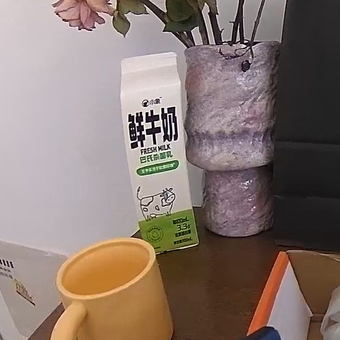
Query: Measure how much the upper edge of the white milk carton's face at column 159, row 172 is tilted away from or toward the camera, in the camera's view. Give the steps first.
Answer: Normal (right, down, forward): (0.09, 0.25, -0.97)
Result: 15 deg toward
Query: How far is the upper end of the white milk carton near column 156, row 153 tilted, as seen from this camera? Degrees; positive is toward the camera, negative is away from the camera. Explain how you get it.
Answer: Ends: upper column 153, row 54; lower column 168, row 251
Axis, lower to upper (right, down, forward): (-0.11, -0.97, -0.23)
Result: 11
